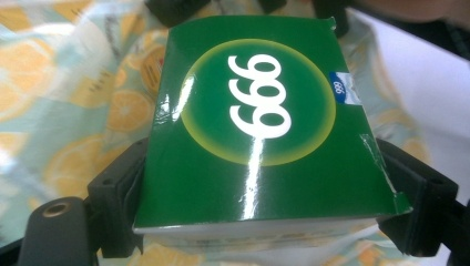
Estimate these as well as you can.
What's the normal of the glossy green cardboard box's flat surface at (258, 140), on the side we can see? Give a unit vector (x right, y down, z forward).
x=0.00, y=-0.45, z=-0.89

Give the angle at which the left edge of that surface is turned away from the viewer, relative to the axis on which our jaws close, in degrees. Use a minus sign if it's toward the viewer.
0

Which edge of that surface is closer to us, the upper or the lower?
lower

